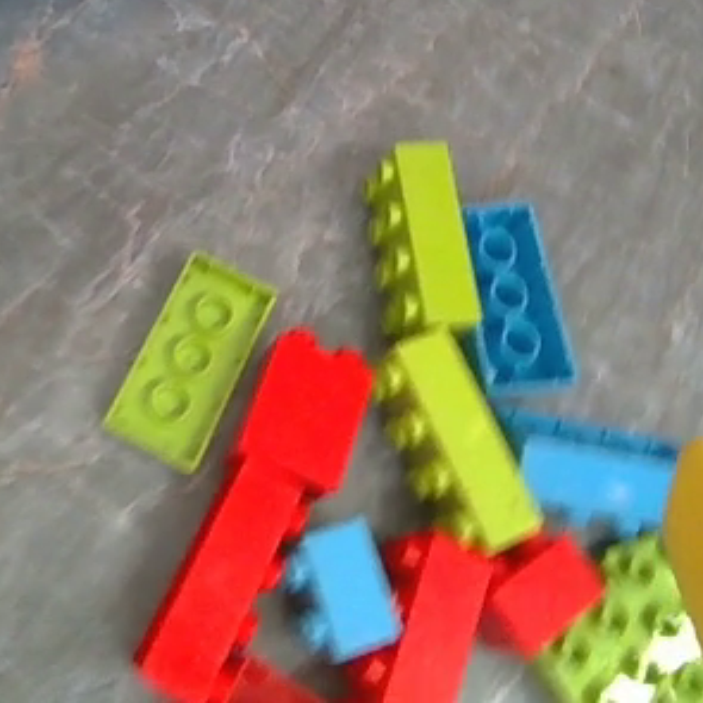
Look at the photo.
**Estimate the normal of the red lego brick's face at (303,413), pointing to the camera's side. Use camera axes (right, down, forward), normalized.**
[0.28, -0.23, -0.93]

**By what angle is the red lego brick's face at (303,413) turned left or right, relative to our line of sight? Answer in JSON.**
{"direction": "right", "degrees": 14}

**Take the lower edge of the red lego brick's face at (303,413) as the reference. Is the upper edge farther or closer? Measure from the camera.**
Farther

